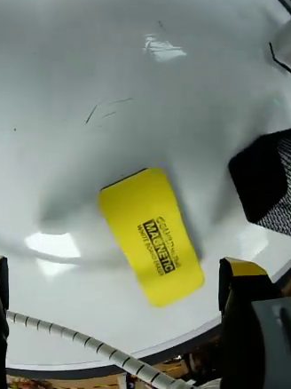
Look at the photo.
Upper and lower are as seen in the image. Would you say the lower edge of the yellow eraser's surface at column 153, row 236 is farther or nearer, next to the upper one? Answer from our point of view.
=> Farther.
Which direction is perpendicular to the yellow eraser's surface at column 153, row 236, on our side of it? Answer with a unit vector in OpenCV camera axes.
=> x=0.16, y=0.10, z=-0.98
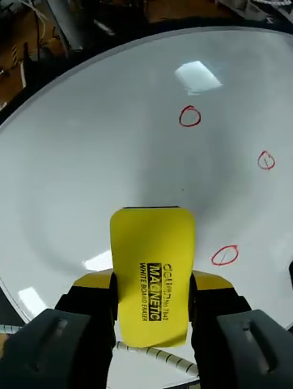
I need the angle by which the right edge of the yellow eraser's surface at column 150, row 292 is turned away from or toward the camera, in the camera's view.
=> Away by 1°.
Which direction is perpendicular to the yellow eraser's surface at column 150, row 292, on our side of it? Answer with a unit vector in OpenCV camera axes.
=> x=0.00, y=-0.09, z=-1.00
